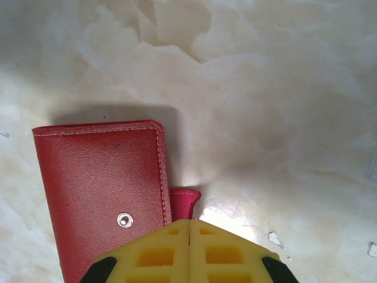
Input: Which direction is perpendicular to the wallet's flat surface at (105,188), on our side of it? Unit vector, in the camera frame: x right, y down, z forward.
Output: [-0.12, 0.19, -0.97]
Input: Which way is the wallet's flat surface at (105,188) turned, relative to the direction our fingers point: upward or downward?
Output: up
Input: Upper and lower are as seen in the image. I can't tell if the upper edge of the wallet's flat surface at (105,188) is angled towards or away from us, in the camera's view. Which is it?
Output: towards
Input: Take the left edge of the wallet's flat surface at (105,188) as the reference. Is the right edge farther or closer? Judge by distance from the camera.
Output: closer
